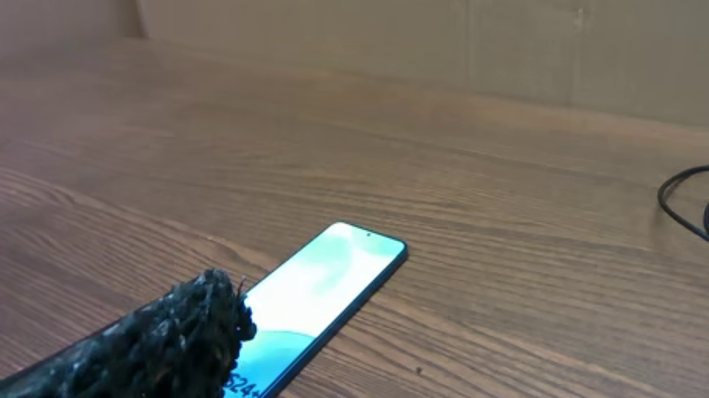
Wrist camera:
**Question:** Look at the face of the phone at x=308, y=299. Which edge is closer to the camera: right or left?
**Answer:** The right edge

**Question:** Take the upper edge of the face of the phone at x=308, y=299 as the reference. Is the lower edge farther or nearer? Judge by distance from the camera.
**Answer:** Nearer

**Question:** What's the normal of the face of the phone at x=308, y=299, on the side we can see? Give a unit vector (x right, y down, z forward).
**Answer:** (-0.15, -0.83, -0.53)

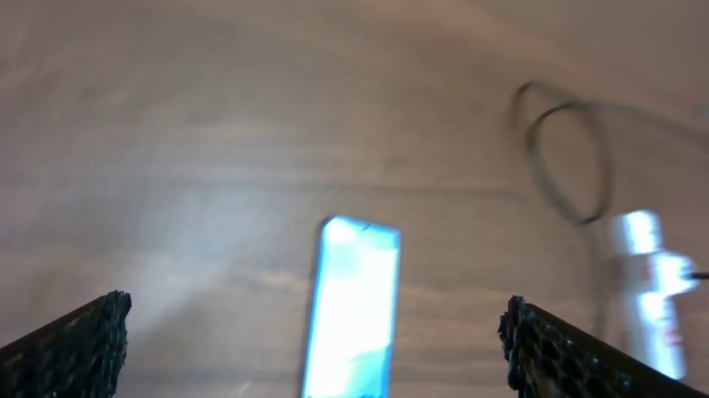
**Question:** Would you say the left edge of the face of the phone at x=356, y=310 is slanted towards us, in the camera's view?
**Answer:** Yes

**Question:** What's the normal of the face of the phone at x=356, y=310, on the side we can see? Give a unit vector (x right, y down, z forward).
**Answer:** (0.50, -0.19, -0.85)

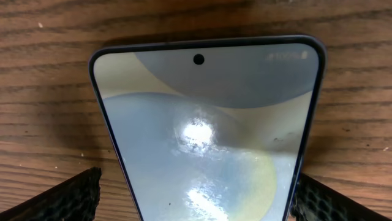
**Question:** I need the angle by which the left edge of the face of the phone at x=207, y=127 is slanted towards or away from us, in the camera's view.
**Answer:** Away from us by 2 deg

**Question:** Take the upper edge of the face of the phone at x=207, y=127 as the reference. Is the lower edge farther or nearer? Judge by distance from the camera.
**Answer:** Farther

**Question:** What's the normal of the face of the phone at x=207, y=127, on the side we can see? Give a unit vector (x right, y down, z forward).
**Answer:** (-0.08, 0.46, -0.88)

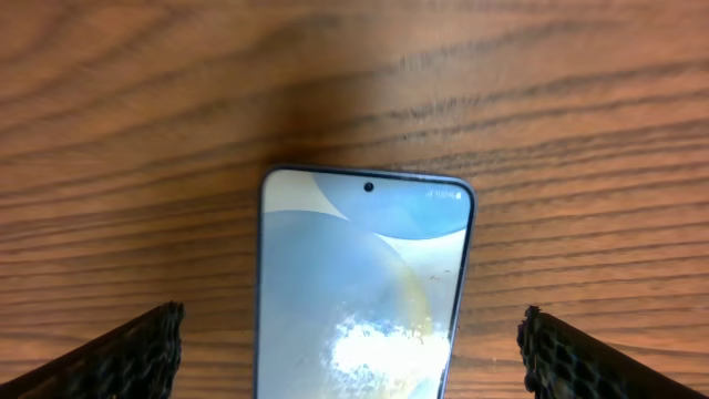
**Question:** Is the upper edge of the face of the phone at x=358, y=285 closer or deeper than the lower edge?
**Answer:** Closer

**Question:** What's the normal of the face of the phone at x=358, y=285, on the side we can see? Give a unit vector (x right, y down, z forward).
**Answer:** (-0.03, 0.21, -0.98)

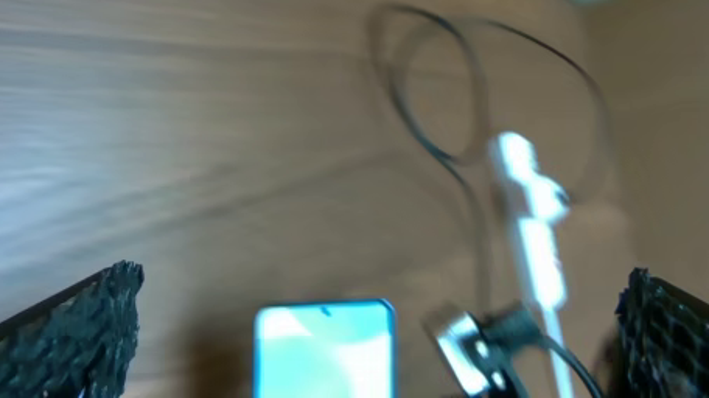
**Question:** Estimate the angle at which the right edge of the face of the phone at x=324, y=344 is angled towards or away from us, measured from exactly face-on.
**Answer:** Away from us by 5 deg

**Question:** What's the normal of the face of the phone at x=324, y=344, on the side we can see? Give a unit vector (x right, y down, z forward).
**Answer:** (0.13, -0.08, -0.99)

